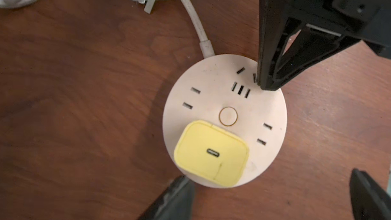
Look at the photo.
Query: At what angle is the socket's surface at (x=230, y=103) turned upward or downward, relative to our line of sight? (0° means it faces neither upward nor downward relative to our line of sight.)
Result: up by 3°
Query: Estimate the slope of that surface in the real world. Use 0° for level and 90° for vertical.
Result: 3°
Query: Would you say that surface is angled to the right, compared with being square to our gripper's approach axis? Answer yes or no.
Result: yes
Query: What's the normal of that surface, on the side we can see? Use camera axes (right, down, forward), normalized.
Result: (-0.09, -0.04, -0.99)
